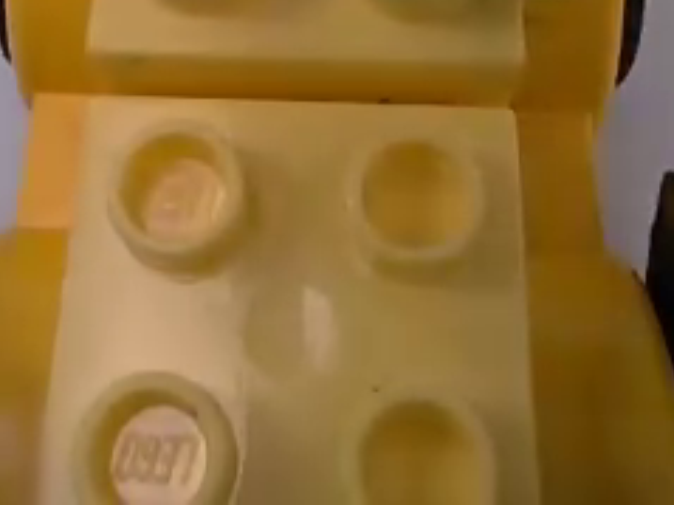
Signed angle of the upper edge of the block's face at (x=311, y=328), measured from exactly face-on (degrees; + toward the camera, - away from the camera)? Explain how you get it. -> Normal (right, down, forward): x=0.02, y=-0.19, z=-0.98
Result: -8
